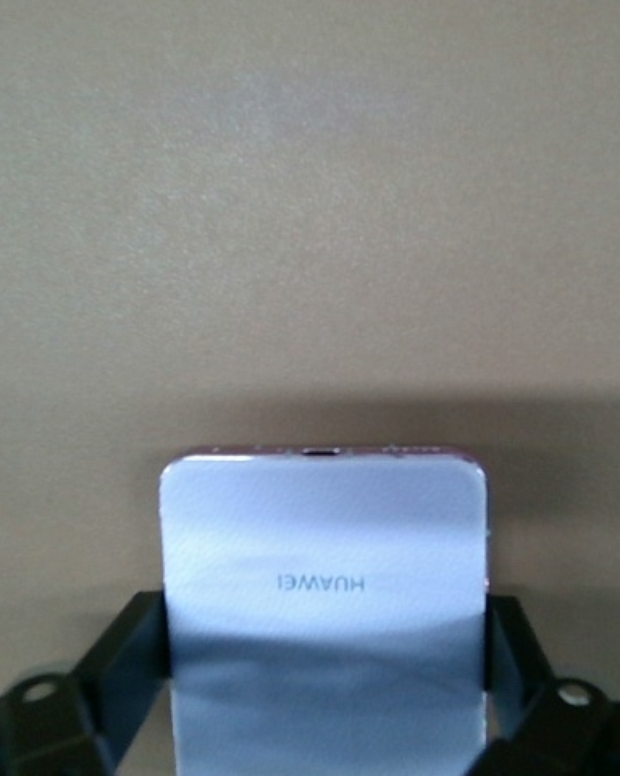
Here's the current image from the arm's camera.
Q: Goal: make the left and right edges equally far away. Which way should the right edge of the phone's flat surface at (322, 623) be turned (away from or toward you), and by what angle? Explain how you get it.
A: Normal (right, down, forward): (-0.12, 0.07, -0.99)
Result: turn it away from me by 6 degrees
